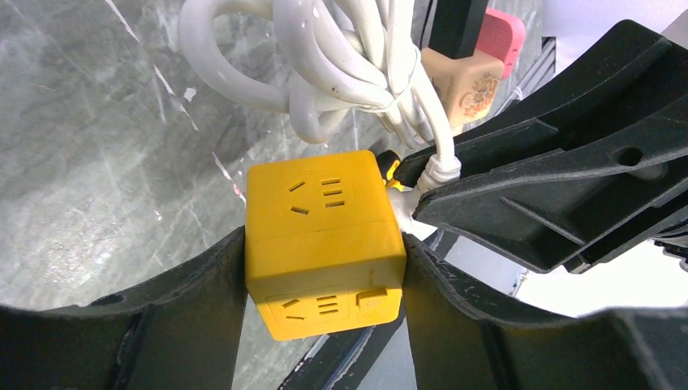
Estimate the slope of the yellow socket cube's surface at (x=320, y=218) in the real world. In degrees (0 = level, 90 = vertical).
71°
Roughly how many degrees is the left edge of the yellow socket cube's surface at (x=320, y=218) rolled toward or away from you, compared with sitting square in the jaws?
2° away from me
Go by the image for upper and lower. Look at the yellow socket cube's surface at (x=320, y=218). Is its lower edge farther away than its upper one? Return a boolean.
false
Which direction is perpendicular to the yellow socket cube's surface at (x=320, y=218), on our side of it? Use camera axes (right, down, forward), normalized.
(-0.04, -0.66, -0.75)
